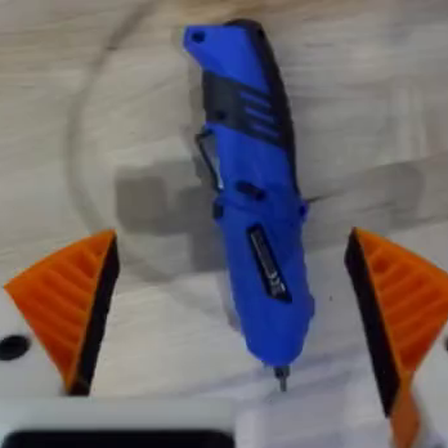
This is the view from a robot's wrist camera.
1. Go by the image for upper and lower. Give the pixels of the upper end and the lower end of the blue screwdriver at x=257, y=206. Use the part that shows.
x=226, y=18 and x=288, y=390
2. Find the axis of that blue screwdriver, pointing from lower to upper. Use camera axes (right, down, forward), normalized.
[-0.18, -0.96, -0.20]
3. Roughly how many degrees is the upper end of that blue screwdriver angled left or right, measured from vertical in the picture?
9 deg left.
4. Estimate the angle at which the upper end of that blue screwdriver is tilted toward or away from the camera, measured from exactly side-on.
12 deg toward the camera.
